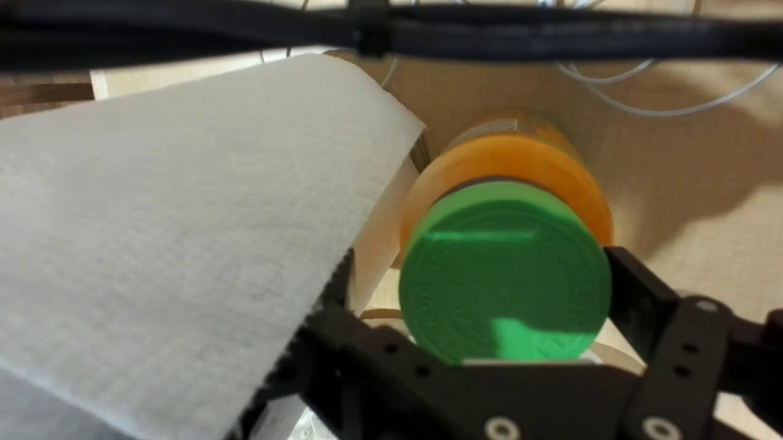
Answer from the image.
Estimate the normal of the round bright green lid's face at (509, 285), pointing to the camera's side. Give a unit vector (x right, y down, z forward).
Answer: [-0.15, 0.26, -0.95]
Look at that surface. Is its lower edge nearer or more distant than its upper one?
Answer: More distant
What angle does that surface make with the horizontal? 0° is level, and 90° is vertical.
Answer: 8°
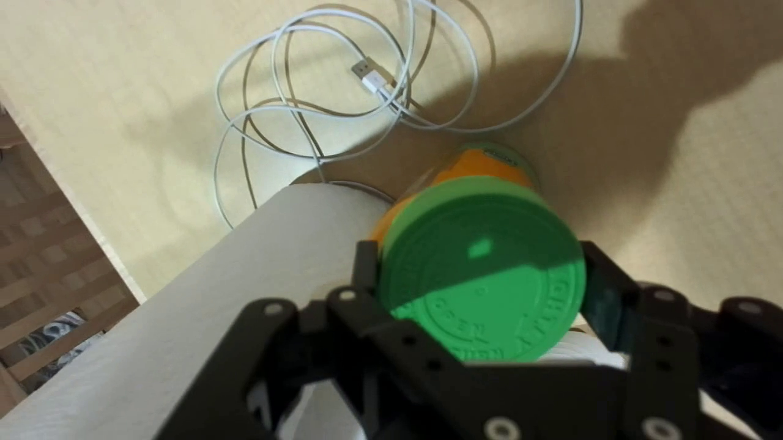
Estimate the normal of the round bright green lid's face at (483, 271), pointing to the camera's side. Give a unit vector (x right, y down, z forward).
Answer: [-0.01, 0.33, -0.95]
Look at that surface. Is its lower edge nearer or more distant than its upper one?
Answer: More distant
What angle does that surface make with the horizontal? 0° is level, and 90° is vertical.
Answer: 17°
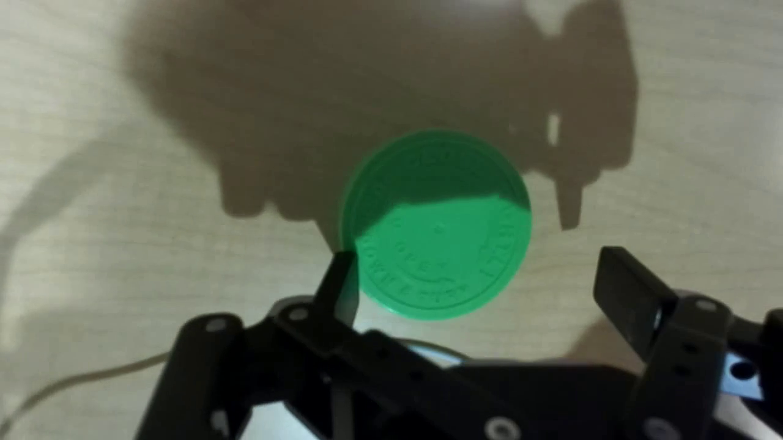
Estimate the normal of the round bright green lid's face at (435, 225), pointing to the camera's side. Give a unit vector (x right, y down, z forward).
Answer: [0.15, 0.18, -0.97]
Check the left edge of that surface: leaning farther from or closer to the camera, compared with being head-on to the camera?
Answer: Closer to the camera
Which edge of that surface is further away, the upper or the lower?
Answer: The lower edge
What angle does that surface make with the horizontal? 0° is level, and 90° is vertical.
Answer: 1°
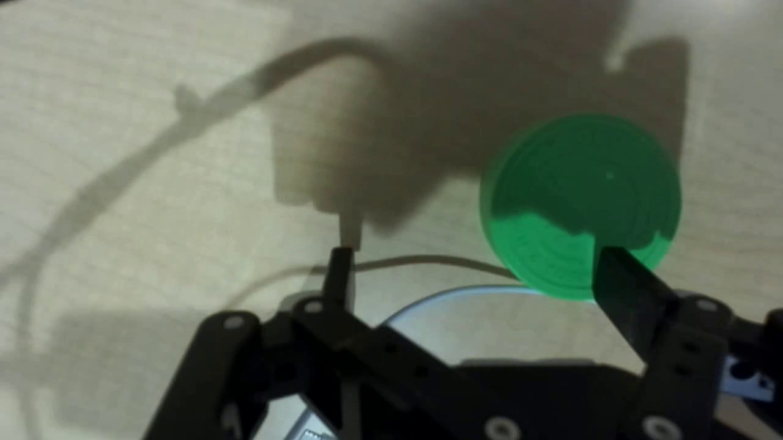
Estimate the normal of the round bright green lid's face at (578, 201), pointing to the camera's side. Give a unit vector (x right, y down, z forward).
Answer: [-0.03, 0.19, -0.98]
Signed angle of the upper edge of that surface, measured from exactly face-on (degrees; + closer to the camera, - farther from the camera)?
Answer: 9
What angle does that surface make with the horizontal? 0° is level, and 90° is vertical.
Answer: 3°
